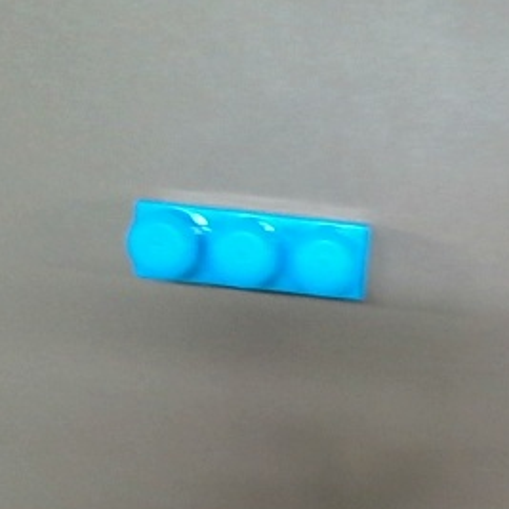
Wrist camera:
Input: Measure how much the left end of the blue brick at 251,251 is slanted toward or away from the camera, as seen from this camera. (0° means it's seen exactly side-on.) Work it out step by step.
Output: Ends: left 127,235; right 368,265
Axis, right to left (right, down, forward): (-0.99, -0.11, 0.13)
Result: away by 8°
